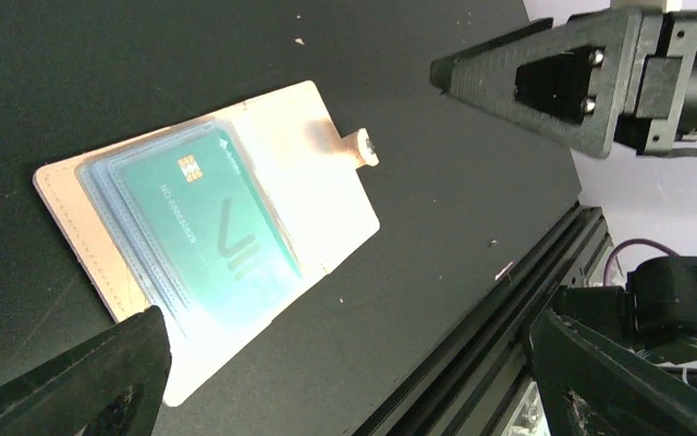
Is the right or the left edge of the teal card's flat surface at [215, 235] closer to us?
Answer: Left
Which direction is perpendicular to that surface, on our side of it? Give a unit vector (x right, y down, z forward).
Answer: x=0.70, y=-0.14, z=-0.70
